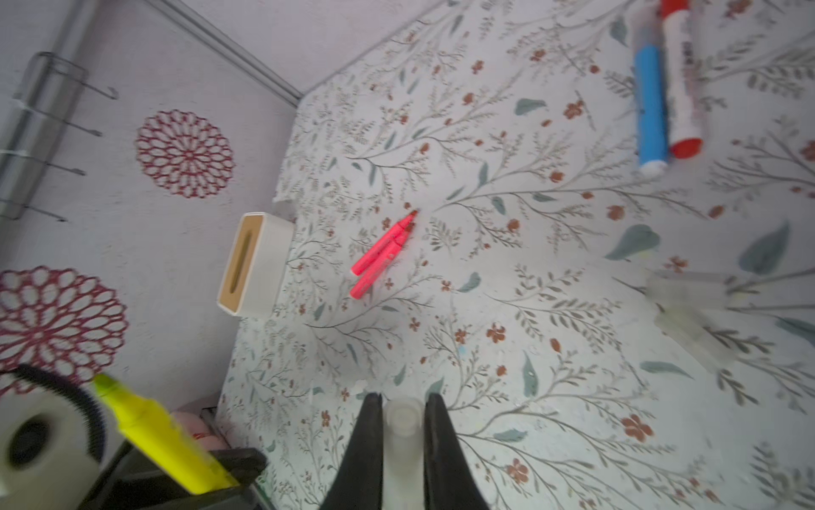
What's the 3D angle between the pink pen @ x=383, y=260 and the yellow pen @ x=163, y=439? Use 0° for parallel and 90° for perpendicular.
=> 58 degrees
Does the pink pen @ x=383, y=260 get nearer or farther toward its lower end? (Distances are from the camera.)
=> farther
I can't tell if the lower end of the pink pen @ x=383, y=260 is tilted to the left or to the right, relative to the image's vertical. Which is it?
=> left
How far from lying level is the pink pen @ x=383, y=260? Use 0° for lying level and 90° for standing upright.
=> 1 degree
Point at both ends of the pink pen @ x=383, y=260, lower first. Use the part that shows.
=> x=352, y=297 and x=413, y=224
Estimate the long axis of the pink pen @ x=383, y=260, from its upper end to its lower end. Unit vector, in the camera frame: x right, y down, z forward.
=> [-0.65, 0.70, 0.30]
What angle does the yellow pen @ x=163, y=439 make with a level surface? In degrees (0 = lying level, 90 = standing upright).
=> 46 degrees
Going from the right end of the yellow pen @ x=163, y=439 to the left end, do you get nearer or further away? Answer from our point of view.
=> nearer
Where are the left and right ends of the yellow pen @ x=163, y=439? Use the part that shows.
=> x=96, y=375 and x=226, y=499
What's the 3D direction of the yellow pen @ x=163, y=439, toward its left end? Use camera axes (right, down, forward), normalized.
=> [-0.31, -0.84, -0.44]
